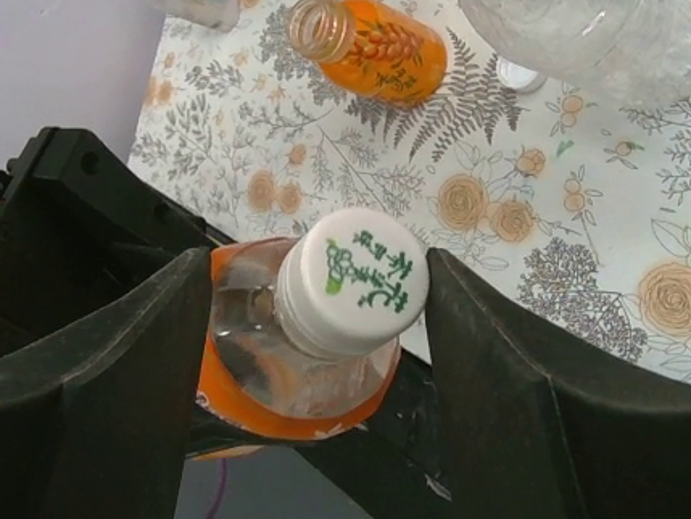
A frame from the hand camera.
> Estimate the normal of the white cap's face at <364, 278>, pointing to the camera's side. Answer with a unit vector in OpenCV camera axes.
(0.32, -0.21, -0.92)
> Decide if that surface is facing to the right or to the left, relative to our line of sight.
Right
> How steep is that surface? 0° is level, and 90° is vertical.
62°
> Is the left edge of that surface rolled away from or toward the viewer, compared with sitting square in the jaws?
Toward
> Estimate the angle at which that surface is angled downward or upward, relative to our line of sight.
Up by 11°
